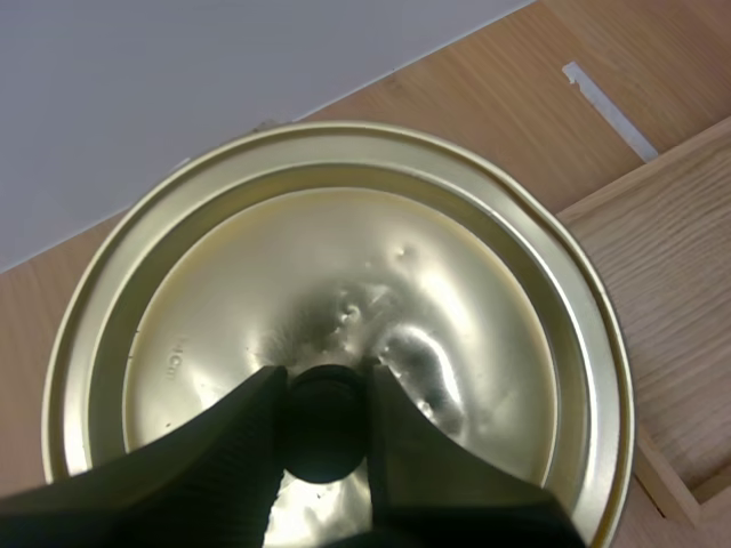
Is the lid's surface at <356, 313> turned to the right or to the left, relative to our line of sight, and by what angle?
To the left by 5 degrees

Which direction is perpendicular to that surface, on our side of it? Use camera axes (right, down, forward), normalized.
x=-0.06, y=-0.05, z=-1.00

